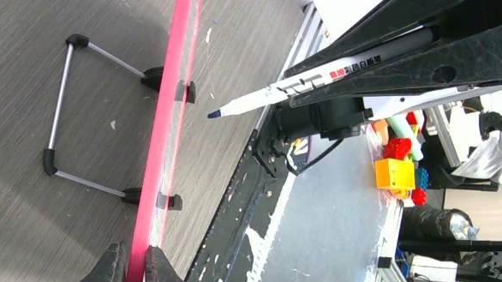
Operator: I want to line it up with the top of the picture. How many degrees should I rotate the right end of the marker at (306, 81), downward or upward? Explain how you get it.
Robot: Ends: right (433, 33); left (208, 118)
Result: Turn it down by 21 degrees.
